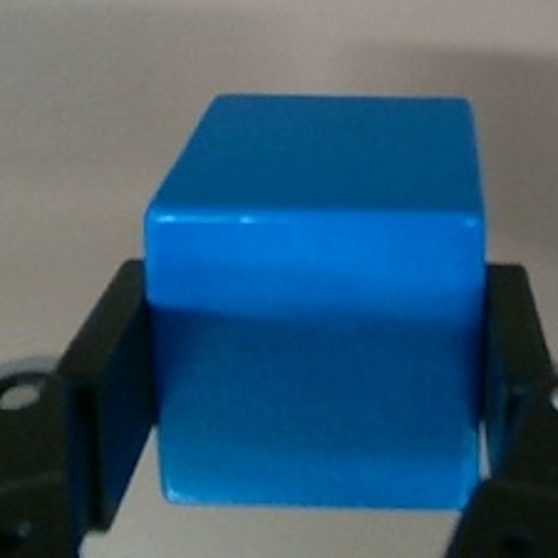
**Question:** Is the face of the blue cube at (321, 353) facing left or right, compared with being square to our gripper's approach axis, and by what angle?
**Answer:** Left by 3°

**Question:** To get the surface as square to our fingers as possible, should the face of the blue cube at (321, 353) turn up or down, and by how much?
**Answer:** Turn it up by 4°

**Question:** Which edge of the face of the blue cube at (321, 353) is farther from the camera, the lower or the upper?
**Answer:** Lower

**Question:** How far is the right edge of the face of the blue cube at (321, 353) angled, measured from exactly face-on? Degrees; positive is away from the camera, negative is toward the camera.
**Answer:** -7

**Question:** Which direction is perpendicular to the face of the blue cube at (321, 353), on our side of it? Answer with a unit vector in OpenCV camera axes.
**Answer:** [-0.14, 0.47, -0.87]

